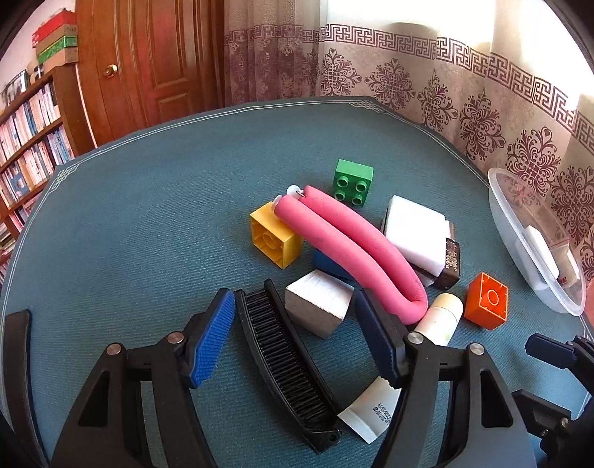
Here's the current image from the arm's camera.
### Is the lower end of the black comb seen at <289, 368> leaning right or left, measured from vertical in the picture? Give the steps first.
Ends: lower <335, 446>; upper <249, 285>
Result: right

